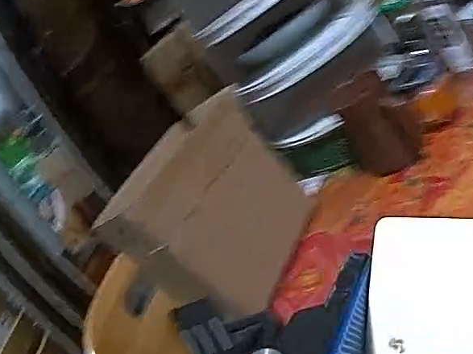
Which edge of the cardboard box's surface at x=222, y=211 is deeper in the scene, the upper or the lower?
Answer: the upper edge
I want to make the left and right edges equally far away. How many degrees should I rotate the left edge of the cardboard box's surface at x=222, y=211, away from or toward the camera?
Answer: turn it away from the camera by 35 degrees
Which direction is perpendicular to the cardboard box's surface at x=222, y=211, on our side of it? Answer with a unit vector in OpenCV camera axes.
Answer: x=0.58, y=-0.27, z=-0.77
